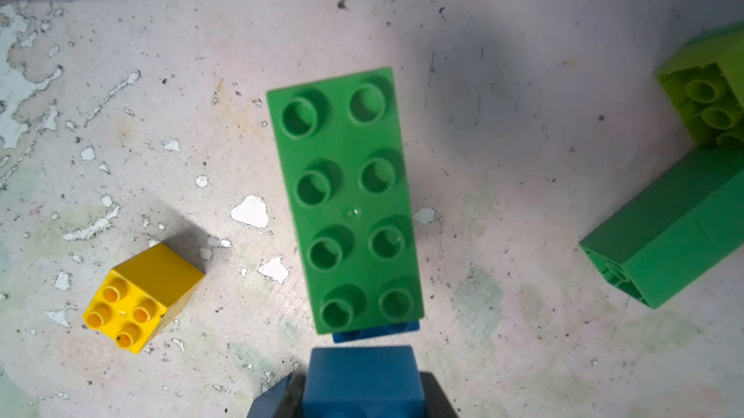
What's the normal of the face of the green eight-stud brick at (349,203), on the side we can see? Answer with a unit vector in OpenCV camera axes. x=0.08, y=0.20, z=-0.98
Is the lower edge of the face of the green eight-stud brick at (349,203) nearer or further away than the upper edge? further away
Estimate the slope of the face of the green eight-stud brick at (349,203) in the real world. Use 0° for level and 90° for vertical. 2°
